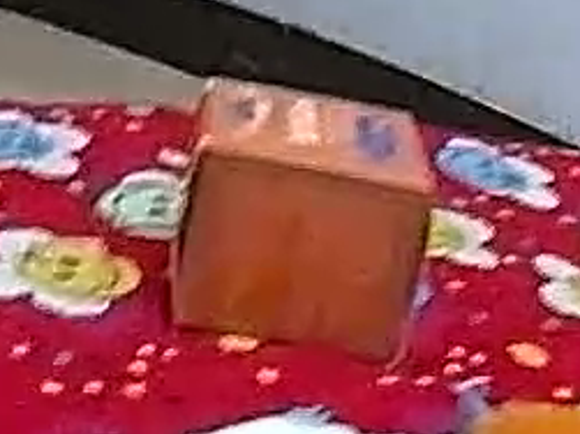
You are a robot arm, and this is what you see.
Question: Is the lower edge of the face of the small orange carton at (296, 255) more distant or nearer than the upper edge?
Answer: more distant

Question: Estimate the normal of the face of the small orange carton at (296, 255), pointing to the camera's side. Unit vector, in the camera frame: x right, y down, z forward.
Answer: (0.02, 0.38, -0.92)

